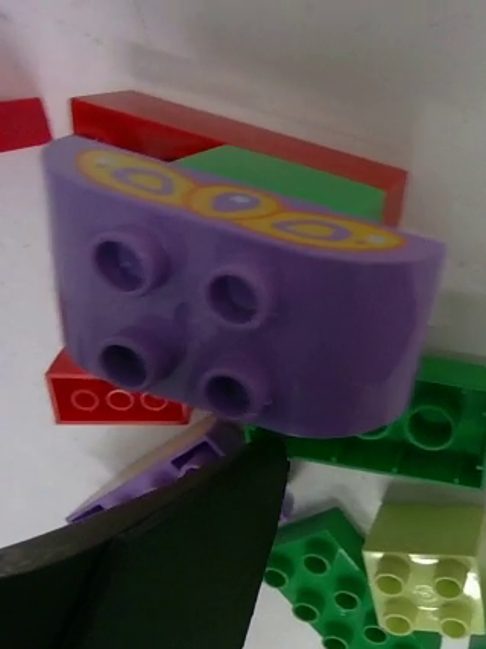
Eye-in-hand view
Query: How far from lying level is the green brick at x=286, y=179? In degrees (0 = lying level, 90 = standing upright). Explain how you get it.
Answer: Ends: right x=384, y=207; left x=177, y=148
Axis, left to right (right, down, forward): (0.92, 0.25, -0.31)
Up: (-0.45, 0.42, -0.79)
Result: 3°
